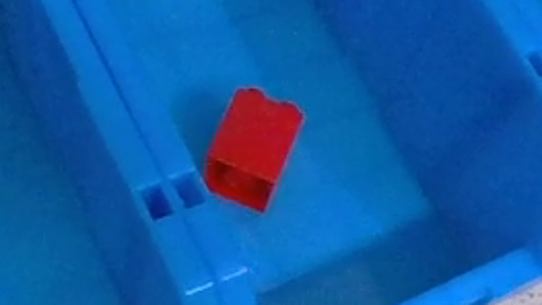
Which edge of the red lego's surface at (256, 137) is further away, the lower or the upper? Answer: the upper edge
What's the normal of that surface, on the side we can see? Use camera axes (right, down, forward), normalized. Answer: [0.14, -0.50, -0.86]
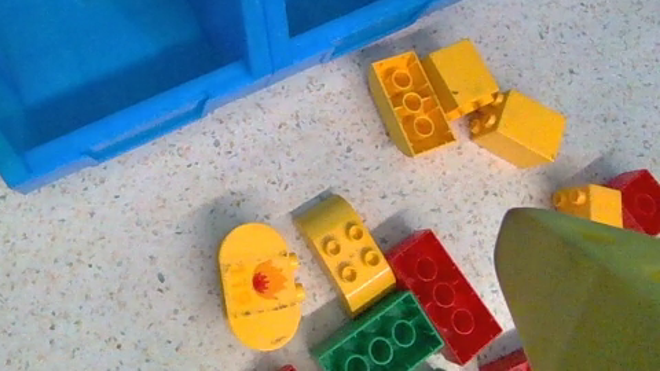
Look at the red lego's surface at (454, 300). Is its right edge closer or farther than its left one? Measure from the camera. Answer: farther
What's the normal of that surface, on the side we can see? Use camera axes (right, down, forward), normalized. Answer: [0.19, -0.12, -0.97]
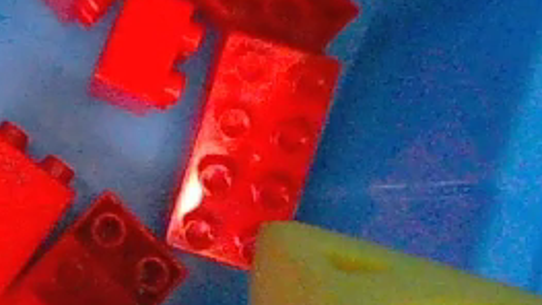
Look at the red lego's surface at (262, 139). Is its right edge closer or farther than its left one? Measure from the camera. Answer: farther
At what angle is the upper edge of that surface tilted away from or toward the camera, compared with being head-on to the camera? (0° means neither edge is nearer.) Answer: 4 deg toward the camera
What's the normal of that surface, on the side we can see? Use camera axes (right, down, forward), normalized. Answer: [0.25, 0.08, -0.96]
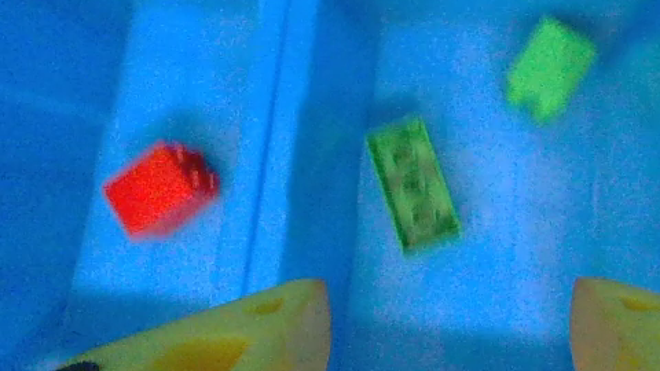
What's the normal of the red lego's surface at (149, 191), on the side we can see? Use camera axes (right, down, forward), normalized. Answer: [-0.24, -0.10, -0.97]
